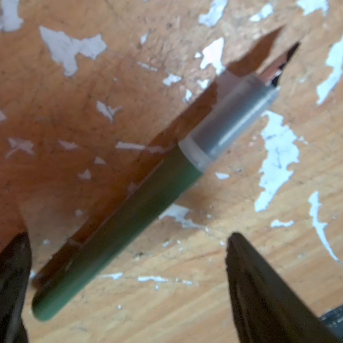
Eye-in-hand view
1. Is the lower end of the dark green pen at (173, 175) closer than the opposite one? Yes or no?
no
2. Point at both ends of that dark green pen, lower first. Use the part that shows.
(34, 314) and (302, 45)
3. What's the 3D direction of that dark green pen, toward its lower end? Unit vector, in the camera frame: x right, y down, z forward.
x=-0.71, y=0.66, z=0.24
